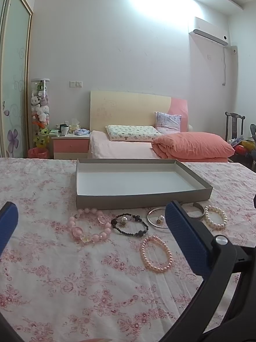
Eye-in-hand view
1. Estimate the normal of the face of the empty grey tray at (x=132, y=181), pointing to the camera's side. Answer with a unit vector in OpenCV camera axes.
x=0.11, y=-0.91, z=-0.40
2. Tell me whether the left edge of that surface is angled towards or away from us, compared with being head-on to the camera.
towards us
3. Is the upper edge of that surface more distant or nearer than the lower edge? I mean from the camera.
more distant
